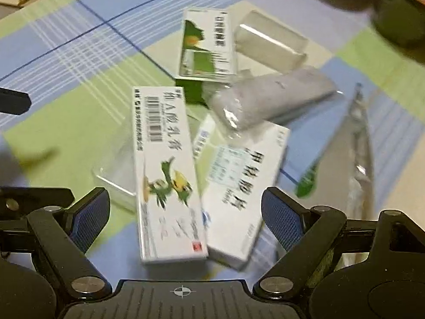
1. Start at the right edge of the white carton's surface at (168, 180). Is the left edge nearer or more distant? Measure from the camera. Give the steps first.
Normal (right, down, forward): [0.24, -0.48, -0.84]
Result: nearer
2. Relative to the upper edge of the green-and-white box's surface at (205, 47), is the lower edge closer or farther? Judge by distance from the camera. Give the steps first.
Normal (right, down, forward): [0.11, -0.48, -0.87]
Result: closer
